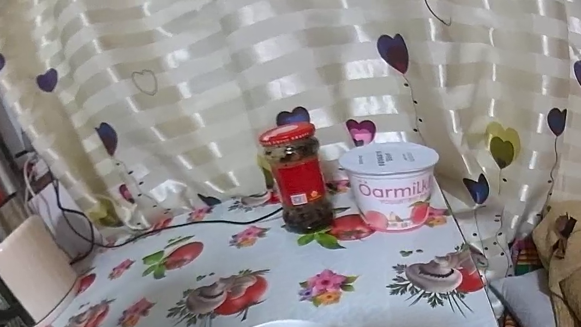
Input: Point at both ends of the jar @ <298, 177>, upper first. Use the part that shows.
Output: <285, 124> and <311, 231>
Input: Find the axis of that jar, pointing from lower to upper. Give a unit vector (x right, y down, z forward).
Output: x=-0.22, y=-0.93, z=-0.30
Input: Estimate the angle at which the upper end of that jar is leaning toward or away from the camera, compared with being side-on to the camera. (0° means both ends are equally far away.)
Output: Toward the camera by 21 deg
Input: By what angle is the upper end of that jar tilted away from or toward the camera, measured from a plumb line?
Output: Toward the camera by 1 deg
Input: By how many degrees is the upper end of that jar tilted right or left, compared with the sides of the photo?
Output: Left by 14 deg
